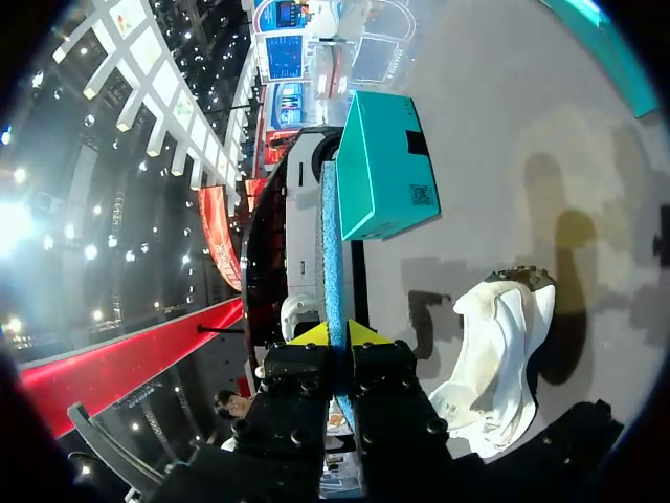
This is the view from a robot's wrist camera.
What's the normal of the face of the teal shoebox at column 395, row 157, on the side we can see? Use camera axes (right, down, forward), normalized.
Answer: (0.13, -0.09, -0.99)
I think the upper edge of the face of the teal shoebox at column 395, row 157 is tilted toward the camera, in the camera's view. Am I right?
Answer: No.
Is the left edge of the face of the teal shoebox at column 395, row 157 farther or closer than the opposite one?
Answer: Closer.
